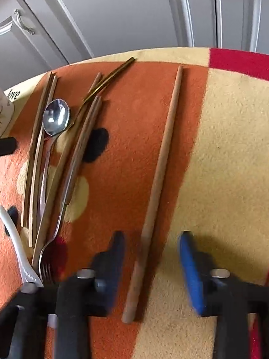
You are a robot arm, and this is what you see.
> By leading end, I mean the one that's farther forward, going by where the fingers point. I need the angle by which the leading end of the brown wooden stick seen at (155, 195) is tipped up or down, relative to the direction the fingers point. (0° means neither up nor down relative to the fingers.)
61 deg up
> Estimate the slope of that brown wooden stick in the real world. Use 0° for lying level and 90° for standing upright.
0 deg
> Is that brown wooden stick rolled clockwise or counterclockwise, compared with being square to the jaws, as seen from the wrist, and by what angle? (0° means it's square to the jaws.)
13 deg clockwise
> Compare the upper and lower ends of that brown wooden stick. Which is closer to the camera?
lower
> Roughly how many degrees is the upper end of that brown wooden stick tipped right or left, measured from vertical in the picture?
12 deg right
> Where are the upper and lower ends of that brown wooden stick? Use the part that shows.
(180, 65) and (127, 323)
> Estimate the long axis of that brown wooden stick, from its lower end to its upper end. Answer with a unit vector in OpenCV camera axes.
(0.23, -0.94, 0.27)
